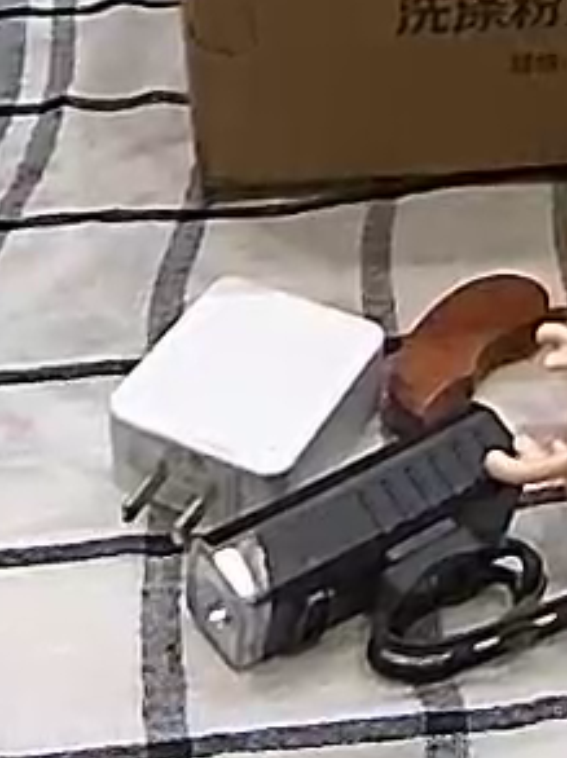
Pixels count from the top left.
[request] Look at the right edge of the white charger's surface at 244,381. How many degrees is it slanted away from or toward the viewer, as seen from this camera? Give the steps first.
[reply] Normal (right, down, forward): (0.00, -0.73, -0.68)
Result: 1 deg toward the viewer
